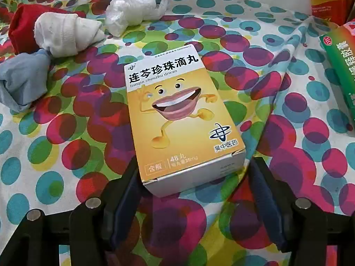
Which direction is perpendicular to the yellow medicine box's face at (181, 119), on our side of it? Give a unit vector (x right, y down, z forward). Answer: x=-0.17, y=-0.50, z=-0.85
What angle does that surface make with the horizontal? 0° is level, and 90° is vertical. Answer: 6°
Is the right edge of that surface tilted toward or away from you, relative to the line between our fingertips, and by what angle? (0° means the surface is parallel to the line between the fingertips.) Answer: 6° toward me
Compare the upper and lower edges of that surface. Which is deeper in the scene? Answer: The upper edge
